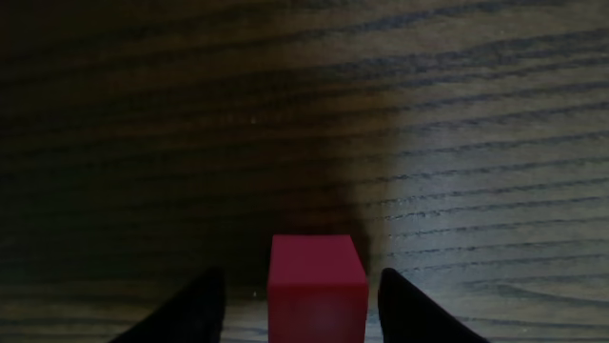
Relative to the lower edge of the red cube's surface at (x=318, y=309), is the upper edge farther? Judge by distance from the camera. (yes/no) No
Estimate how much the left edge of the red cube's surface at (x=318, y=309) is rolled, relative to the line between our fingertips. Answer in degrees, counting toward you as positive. 5
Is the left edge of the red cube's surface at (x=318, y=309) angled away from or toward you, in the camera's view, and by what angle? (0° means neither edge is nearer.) Toward by 5 deg
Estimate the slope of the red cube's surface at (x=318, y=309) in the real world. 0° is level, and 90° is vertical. 5 deg
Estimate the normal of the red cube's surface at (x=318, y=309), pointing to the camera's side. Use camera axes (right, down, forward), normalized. [0.04, 0.17, -0.99]
